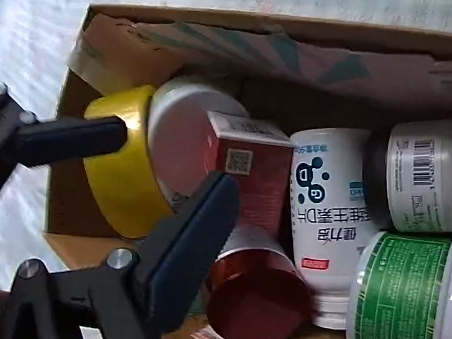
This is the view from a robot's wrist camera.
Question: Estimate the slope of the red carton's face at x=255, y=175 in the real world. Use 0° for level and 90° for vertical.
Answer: 51°

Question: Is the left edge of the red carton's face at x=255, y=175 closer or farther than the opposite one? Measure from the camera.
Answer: closer

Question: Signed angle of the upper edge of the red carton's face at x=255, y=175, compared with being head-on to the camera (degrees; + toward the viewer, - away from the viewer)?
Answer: 21

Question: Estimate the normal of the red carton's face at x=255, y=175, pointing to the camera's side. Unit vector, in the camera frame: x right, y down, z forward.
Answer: (0.10, 0.34, -0.94)

